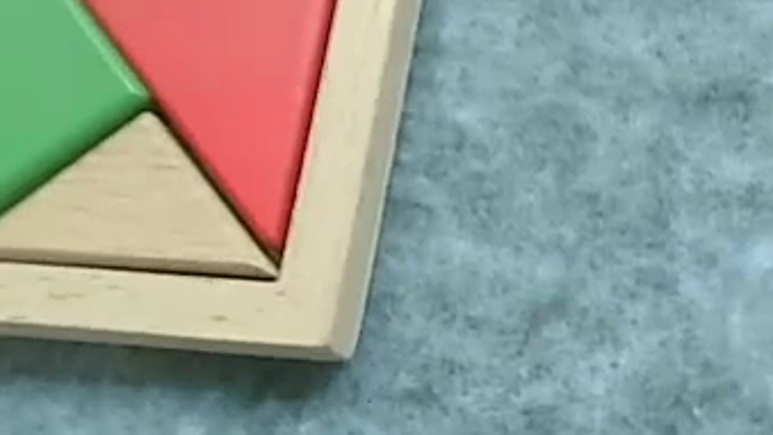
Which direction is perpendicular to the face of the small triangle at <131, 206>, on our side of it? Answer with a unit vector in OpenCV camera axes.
(-0.33, -0.37, -0.87)

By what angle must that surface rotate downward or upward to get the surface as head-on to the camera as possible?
turn it 25° downward

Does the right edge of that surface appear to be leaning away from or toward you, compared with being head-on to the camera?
toward me

